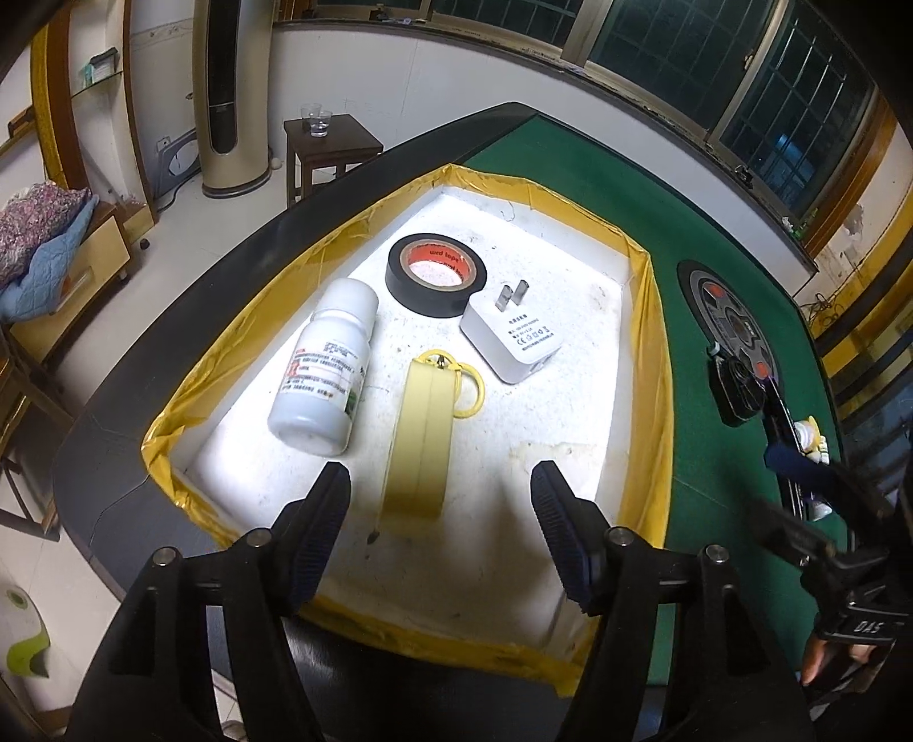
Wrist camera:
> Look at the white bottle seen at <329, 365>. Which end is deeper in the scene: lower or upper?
The upper end.
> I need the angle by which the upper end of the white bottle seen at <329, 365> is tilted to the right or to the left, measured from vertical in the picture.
To the right by 17 deg.
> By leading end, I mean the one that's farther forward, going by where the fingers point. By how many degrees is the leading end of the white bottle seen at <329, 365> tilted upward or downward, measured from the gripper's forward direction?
Upward by 42 deg.
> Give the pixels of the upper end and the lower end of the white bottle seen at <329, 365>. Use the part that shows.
<358, 279> and <304, 452>
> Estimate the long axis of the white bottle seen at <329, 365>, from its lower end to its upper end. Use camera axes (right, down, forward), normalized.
x=0.07, y=-0.83, z=0.55
